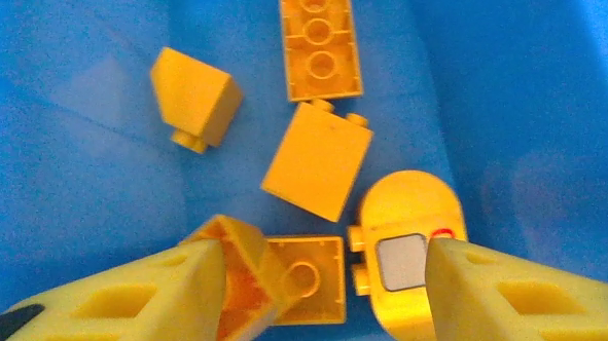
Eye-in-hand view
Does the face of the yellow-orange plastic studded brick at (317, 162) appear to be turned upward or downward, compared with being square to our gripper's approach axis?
Upward
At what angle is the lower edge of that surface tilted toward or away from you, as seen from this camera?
7° toward me
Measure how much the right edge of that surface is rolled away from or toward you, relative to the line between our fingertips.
5° away from me
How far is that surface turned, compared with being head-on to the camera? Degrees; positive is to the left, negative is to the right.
-4
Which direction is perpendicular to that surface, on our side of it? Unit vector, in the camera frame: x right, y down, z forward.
(0.04, -0.10, -0.99)
